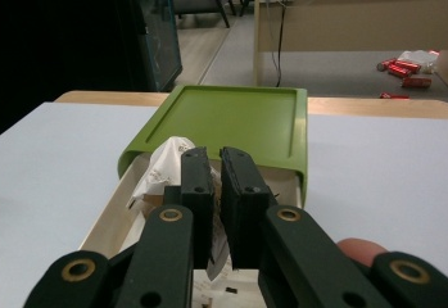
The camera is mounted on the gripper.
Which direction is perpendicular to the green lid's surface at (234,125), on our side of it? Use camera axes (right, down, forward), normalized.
[-0.05, -0.79, -0.62]

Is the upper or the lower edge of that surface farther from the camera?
The upper edge

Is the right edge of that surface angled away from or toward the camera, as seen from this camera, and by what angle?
Toward the camera by 4°

